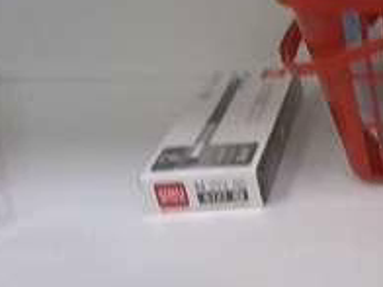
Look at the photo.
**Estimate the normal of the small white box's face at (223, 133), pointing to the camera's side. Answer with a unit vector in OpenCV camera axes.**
x=-0.20, y=-0.88, z=-0.44

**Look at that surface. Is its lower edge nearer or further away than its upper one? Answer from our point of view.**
Nearer

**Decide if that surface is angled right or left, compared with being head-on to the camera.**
Left

